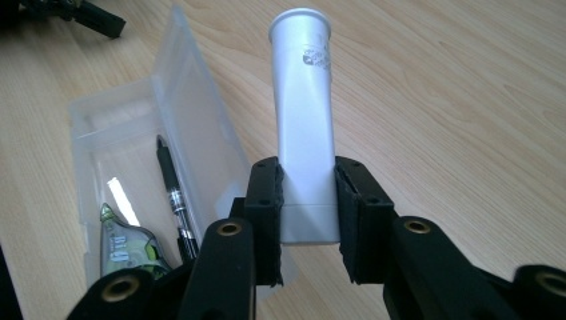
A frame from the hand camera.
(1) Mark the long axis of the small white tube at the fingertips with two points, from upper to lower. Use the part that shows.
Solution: (x=299, y=9) and (x=312, y=242)
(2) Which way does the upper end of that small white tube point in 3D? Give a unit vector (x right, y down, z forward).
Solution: [-0.03, -0.96, 0.27]
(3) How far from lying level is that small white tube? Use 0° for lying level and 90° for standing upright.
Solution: 13 degrees.
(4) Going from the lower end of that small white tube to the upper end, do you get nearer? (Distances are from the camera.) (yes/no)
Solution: No.
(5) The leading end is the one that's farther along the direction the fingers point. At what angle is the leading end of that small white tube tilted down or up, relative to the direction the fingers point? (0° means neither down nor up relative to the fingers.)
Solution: 57 degrees up.
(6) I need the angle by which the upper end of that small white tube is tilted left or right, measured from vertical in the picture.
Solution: 3 degrees left.
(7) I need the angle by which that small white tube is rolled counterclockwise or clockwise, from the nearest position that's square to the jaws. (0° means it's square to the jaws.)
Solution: 2 degrees counterclockwise.
